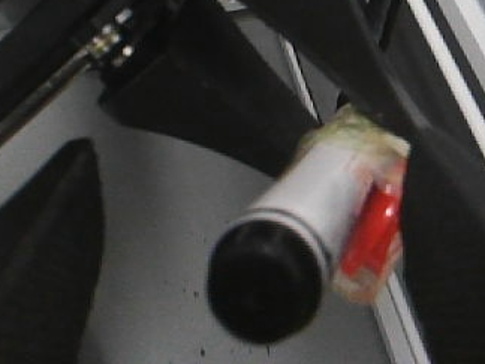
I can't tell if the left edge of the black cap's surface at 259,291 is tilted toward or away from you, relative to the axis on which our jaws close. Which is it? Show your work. Normal (right, down, forward): (-0.17, 0.27, -0.95)
Line between the fingertips: (1.00, -0.03, -0.03)
Result: Away
